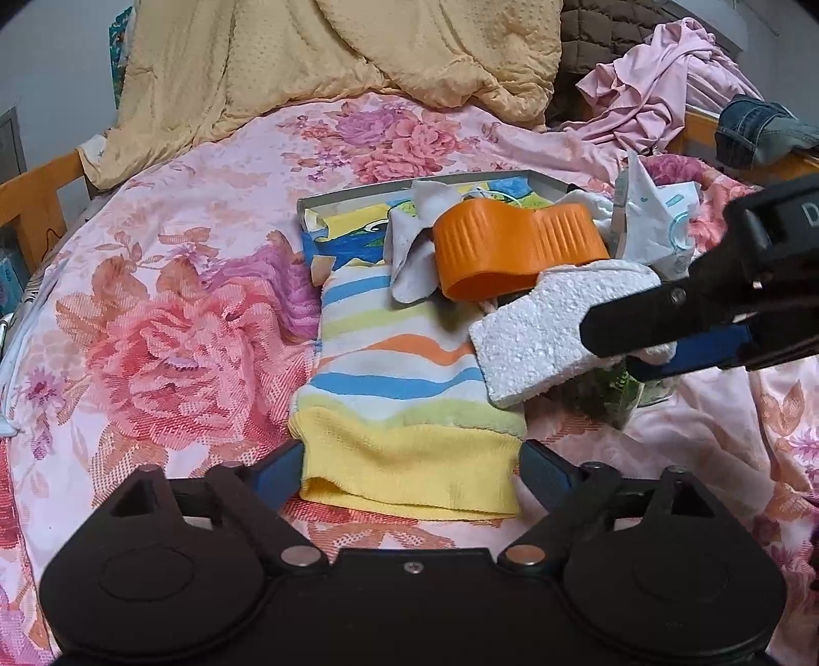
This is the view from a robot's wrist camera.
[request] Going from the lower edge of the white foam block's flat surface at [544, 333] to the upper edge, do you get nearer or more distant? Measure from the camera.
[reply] more distant
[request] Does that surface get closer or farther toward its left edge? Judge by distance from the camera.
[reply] farther
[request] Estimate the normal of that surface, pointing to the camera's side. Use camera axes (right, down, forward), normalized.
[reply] [-0.50, -0.46, -0.73]
